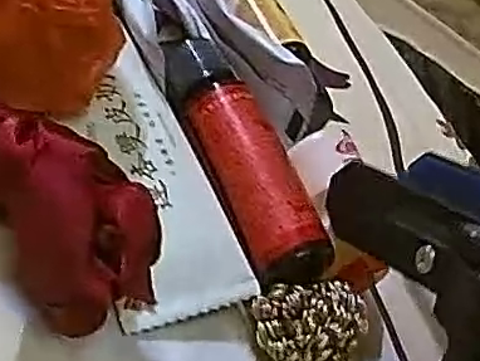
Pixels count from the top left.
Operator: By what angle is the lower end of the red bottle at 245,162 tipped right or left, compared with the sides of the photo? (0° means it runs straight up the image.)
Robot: Right by 28°.
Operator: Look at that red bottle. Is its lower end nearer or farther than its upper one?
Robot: Nearer.
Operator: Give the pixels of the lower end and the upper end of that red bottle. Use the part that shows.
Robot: 307,287 and 174,41
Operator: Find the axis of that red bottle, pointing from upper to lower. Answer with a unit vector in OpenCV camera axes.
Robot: [0.45, 0.77, -0.44]
